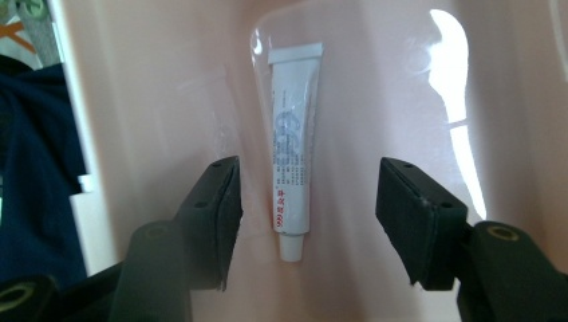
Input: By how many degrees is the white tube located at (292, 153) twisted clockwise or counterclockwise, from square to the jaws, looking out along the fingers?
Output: 0°.
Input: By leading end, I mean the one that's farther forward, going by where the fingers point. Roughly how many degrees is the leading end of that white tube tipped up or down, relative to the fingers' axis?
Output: 71° up.
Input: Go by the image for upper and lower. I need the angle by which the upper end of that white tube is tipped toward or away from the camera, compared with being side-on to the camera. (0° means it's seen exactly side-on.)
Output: 3° away.
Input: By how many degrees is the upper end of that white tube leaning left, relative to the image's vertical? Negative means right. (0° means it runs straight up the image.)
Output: 0
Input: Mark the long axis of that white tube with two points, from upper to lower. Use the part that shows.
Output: (292, 43) and (292, 261)
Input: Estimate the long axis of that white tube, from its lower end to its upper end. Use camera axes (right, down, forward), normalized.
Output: [0.00, -1.00, 0.02]
